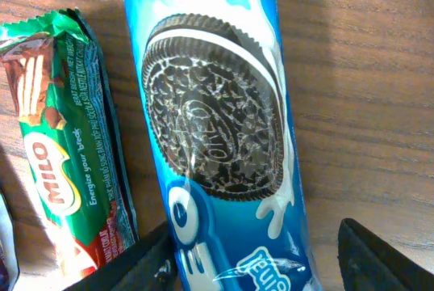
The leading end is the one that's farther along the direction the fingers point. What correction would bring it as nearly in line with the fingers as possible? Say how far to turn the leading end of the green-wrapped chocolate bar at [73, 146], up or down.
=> Turn it down by 70°
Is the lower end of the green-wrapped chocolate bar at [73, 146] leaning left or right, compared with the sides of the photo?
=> Right
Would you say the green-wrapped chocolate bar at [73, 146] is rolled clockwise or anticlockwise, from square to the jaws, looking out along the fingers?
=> Anticlockwise
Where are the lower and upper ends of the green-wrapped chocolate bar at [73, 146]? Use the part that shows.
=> [106, 268] and [35, 7]
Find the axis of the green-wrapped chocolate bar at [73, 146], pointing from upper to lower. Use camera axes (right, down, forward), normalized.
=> [0.22, 0.98, 0.05]
